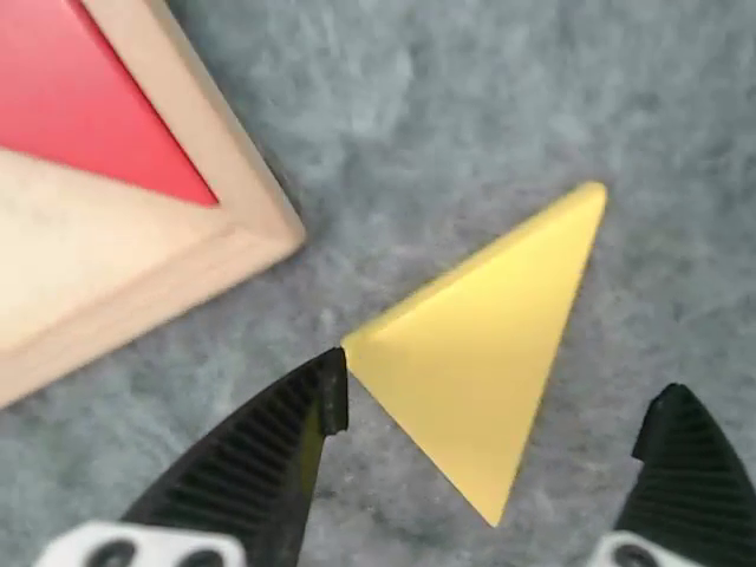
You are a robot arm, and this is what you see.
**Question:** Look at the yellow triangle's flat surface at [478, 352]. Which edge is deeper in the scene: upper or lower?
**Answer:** lower

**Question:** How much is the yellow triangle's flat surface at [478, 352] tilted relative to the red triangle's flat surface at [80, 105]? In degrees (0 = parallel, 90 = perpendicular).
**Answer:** 1°

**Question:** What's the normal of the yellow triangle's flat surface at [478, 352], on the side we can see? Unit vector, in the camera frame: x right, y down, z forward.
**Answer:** x=-0.03, y=0.43, z=-0.90

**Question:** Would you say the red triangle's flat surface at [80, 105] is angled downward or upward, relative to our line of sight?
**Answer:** down

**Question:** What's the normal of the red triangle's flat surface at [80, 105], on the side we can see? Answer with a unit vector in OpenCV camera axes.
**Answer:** x=-0.03, y=0.42, z=-0.91

